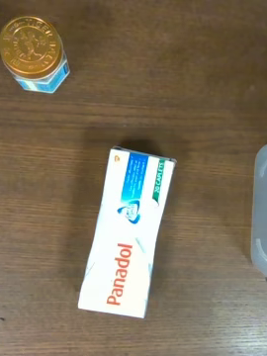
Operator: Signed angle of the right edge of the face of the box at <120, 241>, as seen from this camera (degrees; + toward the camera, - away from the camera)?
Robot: -1
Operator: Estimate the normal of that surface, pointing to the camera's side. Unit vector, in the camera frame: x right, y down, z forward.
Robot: (0.06, 0.02, -1.00)
